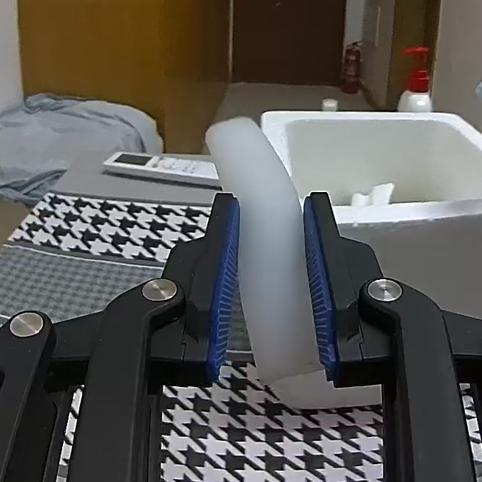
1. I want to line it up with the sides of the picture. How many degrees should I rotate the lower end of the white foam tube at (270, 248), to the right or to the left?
turn it 10° to the left
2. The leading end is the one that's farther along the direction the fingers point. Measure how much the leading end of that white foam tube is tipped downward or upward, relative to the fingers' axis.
28° upward
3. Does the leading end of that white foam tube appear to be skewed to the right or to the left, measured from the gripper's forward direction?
to the left
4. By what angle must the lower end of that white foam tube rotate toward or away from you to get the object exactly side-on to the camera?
turn it 28° away from me
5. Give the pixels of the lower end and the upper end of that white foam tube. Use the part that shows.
(294, 379) and (247, 116)
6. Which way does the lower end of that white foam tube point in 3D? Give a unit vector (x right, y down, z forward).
x=0.12, y=0.88, z=-0.45
